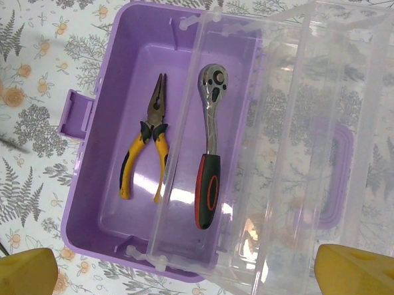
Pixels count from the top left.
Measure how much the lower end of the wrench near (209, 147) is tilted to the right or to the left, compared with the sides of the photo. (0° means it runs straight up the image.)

left by 2°

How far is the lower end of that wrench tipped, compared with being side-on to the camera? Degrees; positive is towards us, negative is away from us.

12

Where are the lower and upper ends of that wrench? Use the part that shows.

(206, 229) and (212, 64)

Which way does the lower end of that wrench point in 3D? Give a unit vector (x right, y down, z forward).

[-0.04, 0.98, -0.19]

